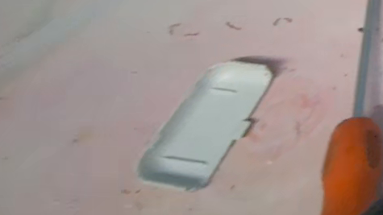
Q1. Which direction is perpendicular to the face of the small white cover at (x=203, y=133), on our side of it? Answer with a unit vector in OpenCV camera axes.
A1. x=-0.52, y=-0.46, z=-0.72

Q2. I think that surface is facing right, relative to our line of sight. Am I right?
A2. No.

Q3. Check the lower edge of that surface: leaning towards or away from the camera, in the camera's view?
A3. Towards the camera.

